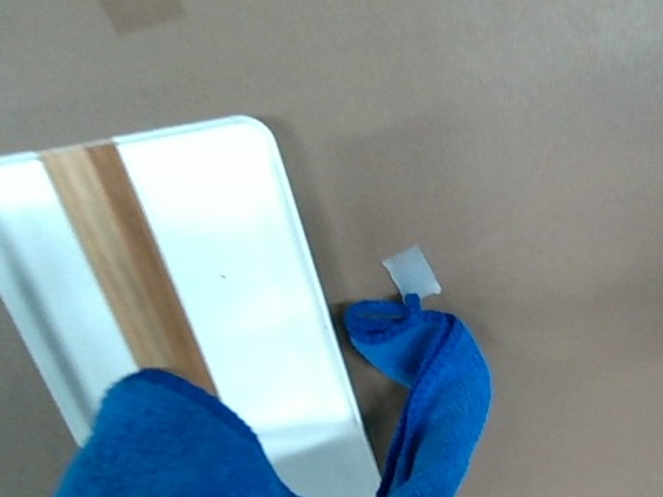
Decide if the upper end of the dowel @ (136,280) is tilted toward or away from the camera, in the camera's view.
Toward.
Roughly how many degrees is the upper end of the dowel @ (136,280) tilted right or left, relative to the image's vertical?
Left by 25°.
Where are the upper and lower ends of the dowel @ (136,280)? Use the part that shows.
(72,146) and (193,401)
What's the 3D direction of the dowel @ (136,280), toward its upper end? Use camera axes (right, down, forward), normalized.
(-0.28, -0.93, -0.23)
